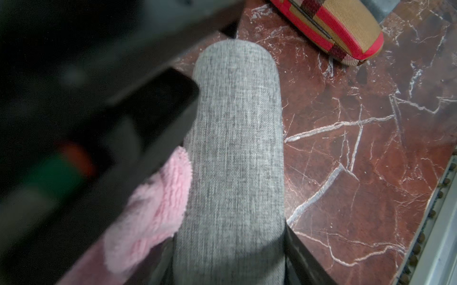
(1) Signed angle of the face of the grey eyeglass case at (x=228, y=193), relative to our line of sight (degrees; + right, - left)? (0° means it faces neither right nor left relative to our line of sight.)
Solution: -2
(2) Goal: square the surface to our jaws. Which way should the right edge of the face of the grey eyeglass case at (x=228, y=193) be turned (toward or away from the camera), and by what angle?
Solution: turn it 2 deg away from the camera
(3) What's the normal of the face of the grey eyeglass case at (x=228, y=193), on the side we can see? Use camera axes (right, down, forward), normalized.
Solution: [-0.03, -0.17, -0.98]
